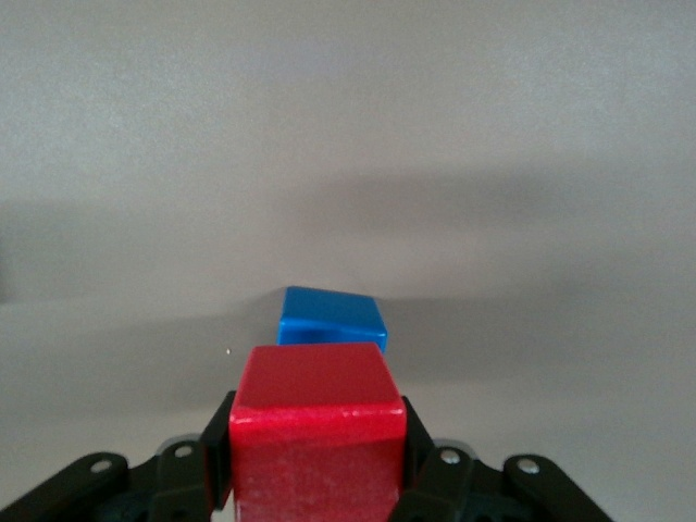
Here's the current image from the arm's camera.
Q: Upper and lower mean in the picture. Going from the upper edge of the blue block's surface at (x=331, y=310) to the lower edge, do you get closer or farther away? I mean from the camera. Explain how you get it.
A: Normal (right, down, forward): (0.16, -0.94, -0.29)
Result: closer
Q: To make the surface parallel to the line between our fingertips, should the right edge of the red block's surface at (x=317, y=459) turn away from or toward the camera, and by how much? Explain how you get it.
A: Normal (right, down, forward): (0.09, 0.17, -0.98)
Line between the fingertips: (1.00, -0.01, 0.00)
Result: turn it 5 degrees toward the camera
